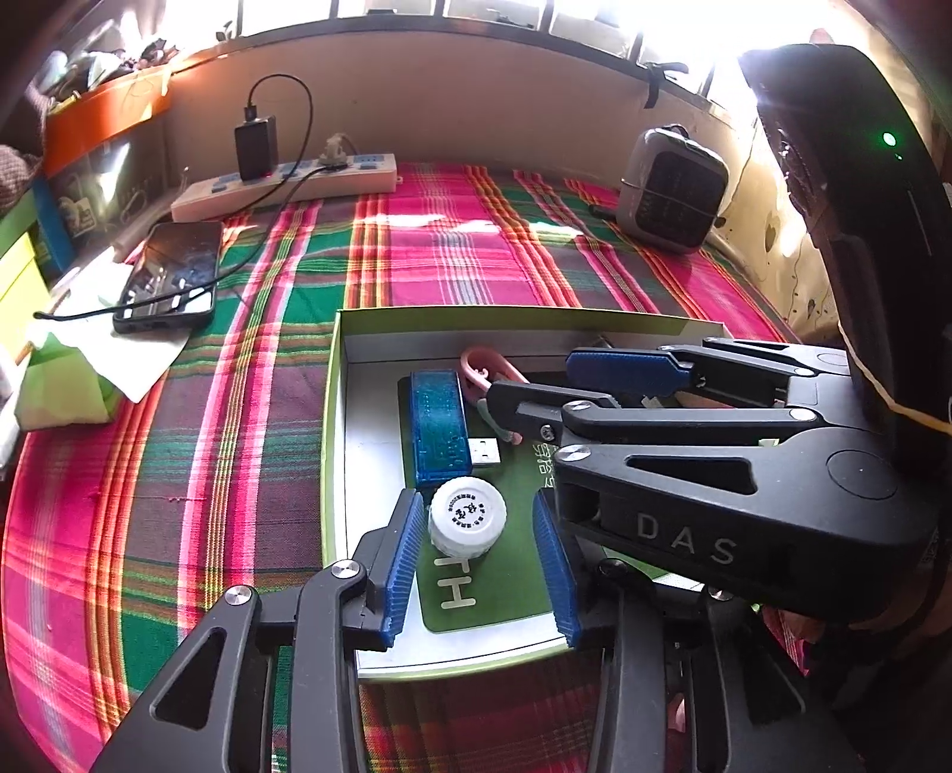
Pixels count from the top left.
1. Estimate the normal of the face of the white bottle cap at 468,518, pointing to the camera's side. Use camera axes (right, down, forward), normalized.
[0.16, -0.61, -0.78]
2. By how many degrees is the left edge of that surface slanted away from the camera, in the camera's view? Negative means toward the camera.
-8
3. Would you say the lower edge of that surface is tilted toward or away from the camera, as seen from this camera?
toward
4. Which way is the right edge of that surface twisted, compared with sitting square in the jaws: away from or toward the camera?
away
